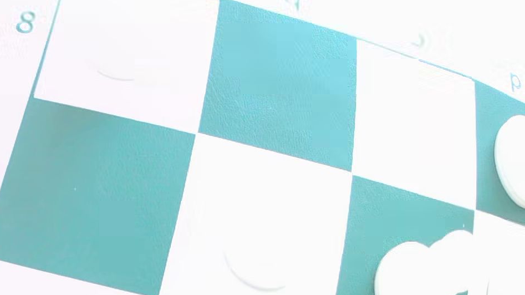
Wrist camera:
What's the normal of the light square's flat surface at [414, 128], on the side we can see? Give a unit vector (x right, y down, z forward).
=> [0.22, -0.39, -0.89]
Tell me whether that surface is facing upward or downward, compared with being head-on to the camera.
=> up
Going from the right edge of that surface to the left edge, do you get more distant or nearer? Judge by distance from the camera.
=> nearer
